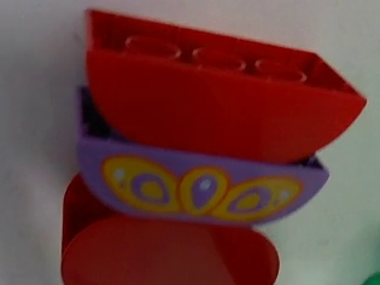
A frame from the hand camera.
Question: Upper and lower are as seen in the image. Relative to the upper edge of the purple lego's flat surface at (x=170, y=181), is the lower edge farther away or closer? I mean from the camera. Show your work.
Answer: Normal (right, down, forward): (0.16, 0.50, -0.85)
Result: Farther away.

